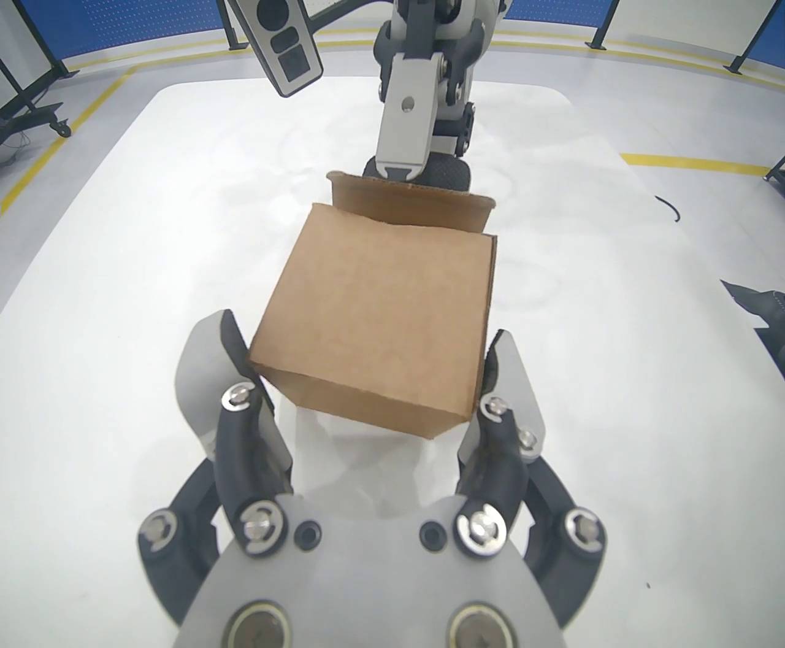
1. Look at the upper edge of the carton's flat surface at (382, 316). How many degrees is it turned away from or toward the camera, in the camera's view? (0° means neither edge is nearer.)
Away by 33 degrees
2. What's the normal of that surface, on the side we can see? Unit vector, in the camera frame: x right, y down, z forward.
[0.05, -0.53, -0.85]
